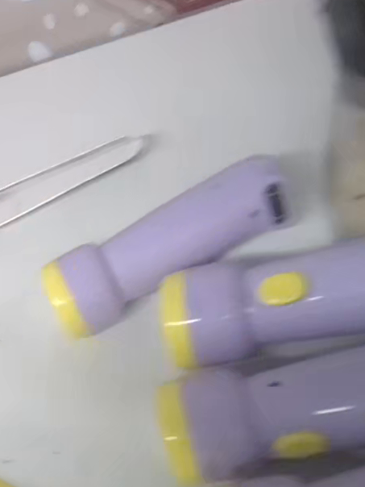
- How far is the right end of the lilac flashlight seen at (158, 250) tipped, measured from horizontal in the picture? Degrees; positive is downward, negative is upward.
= -31
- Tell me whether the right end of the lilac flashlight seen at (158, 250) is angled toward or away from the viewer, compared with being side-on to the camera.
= Away.
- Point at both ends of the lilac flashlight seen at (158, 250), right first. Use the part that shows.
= (283, 173) and (55, 312)
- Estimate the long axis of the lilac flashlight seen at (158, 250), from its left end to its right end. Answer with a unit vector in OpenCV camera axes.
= x=0.86, y=-0.48, z=0.19
